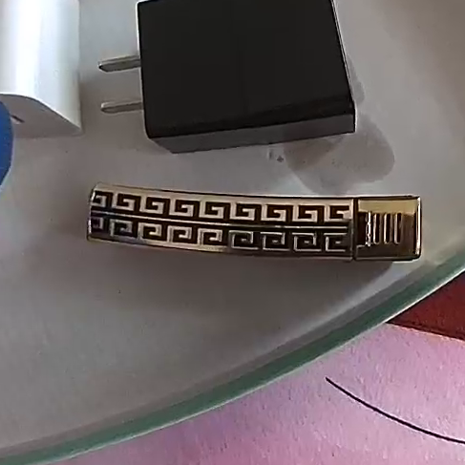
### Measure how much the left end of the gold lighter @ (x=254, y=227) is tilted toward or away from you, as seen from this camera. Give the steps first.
Ends: left (x=87, y=209); right (x=422, y=229)
Axis, right to left (right, down, forward): x=-0.99, y=-0.07, z=0.14
Result: 7° away

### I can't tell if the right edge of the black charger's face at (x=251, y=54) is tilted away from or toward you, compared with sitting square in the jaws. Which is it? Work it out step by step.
Normal (right, down, forward): x=-0.21, y=0.03, z=-0.98
Line between the fingertips: x=1.00, y=0.01, z=-0.03
Result: toward

